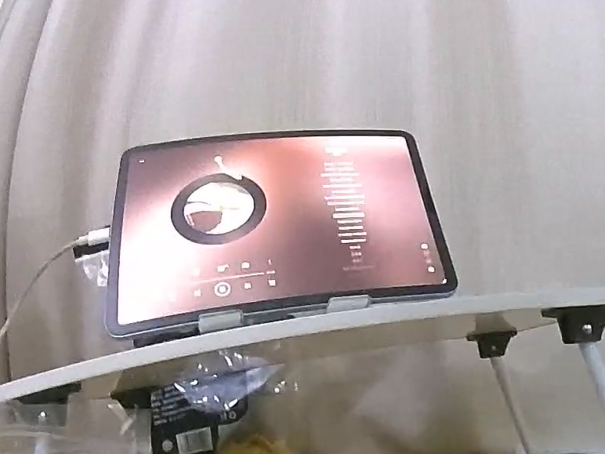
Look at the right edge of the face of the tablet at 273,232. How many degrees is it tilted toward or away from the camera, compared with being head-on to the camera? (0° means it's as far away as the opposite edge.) Away from the camera by 5 deg
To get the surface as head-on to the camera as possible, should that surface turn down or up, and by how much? Turn it down by 41 deg
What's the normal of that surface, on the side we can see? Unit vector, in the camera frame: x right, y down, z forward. [0.11, -0.66, -0.75]
